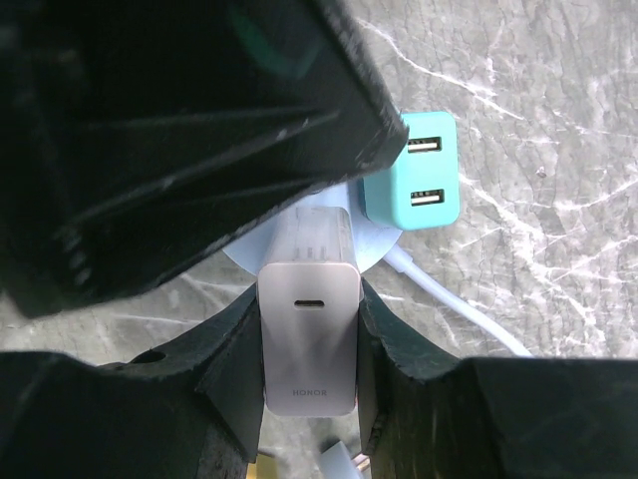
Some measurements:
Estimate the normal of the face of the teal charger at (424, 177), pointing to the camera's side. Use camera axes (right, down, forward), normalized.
[0.15, 0.19, -0.97]
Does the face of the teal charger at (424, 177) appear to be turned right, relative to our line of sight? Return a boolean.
true
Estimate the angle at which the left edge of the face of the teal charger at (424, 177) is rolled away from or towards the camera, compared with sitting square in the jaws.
towards by 10 deg
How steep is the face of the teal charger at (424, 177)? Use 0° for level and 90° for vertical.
3 deg
